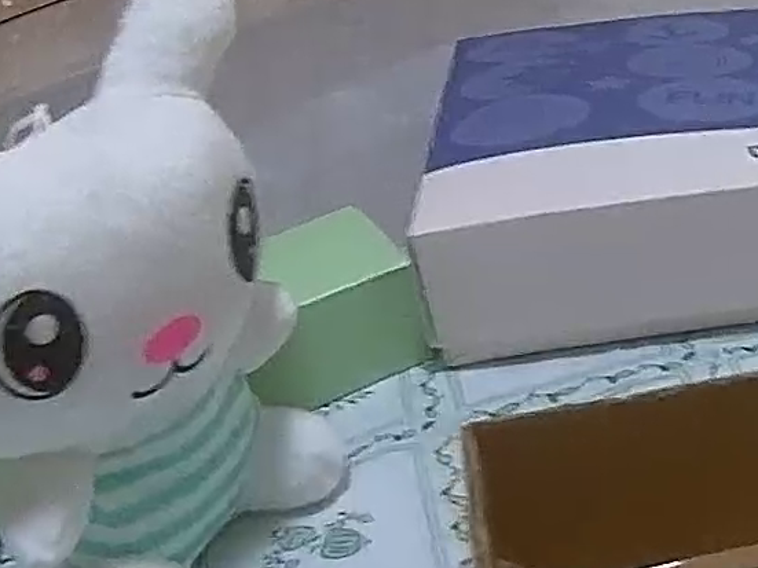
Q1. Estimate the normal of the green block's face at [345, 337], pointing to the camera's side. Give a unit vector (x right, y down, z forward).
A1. [0.34, 0.27, -0.90]

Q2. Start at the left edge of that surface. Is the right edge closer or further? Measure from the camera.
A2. Further

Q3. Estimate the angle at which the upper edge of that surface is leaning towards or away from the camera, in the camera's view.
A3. 19 degrees towards

